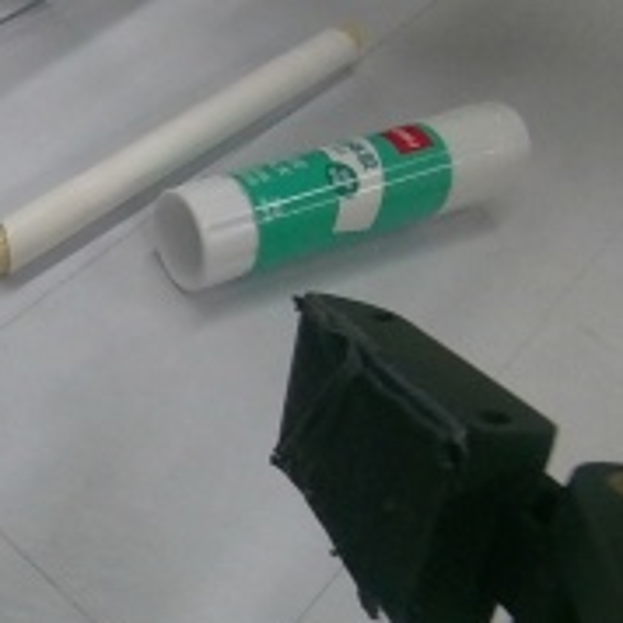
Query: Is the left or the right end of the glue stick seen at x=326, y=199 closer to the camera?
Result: Left
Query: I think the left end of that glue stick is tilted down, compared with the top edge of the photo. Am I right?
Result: Yes
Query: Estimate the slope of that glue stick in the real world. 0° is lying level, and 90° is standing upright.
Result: 1°
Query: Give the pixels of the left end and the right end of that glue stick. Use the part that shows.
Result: x=157, y=250 and x=528, y=139
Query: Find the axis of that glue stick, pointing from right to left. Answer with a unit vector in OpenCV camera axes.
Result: x=-0.79, y=0.27, z=-0.55
